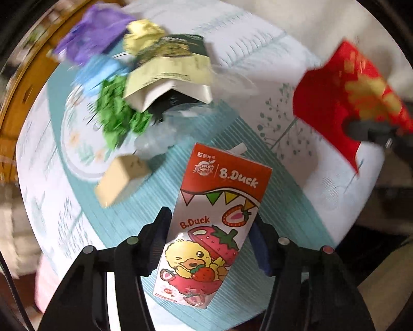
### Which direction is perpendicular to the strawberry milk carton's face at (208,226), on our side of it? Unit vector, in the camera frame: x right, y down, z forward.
[-0.02, 0.05, -1.00]

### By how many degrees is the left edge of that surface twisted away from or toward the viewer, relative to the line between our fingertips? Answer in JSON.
{"direction": "away", "degrees": 2}

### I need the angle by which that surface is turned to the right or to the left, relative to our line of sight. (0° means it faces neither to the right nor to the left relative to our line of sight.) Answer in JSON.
{"direction": "left", "degrees": 1}

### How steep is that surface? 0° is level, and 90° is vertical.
9 degrees

